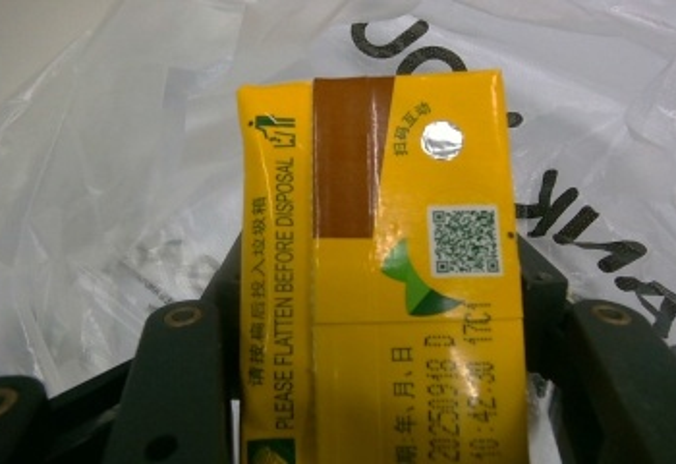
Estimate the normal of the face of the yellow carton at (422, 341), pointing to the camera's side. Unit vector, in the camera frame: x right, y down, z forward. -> x=-0.06, y=-0.07, z=-1.00
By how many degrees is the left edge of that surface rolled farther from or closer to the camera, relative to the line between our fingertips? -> 2 degrees farther
